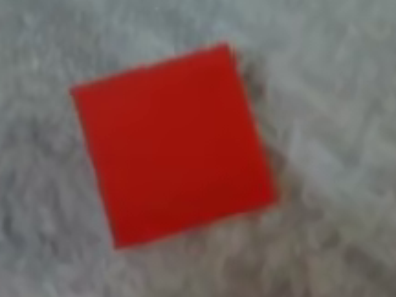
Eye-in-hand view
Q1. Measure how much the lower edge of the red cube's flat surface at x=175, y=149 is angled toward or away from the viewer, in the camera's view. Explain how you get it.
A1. Normal (right, down, forward): x=0.06, y=0.05, z=-1.00
Result: Away by 3 deg

